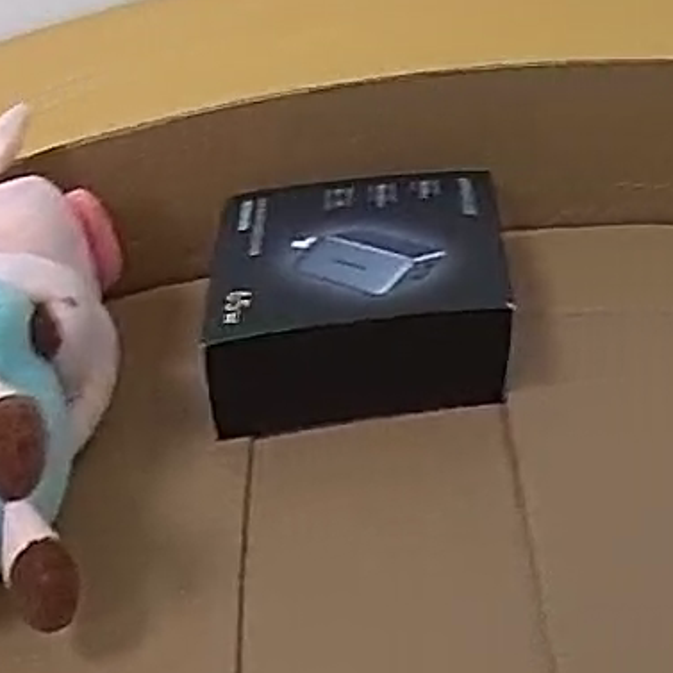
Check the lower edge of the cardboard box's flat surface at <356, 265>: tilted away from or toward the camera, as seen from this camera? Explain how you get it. Normal (right, down, forward): (-0.08, -0.79, -0.61)
Result: Toward the camera.
